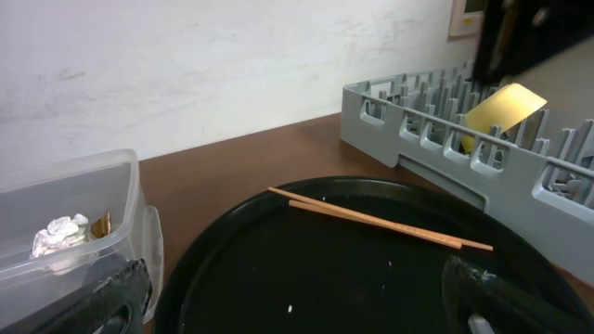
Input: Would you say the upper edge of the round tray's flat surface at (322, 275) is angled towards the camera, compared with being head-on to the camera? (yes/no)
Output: No
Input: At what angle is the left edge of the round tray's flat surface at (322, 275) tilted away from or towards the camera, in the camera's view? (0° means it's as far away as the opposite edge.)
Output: 0 deg
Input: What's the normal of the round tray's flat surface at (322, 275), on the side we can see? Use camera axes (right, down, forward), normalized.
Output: x=-0.05, y=-0.86, z=-0.50
